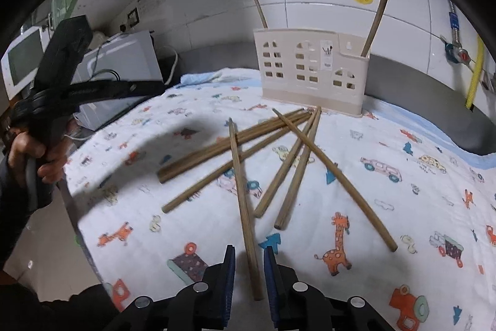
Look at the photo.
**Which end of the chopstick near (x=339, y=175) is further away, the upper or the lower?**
upper

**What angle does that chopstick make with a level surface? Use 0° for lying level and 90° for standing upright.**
2°

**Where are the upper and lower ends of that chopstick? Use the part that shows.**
(x=272, y=109) and (x=395, y=250)

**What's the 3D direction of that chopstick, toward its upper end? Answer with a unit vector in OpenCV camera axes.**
(-0.33, -0.60, 0.73)

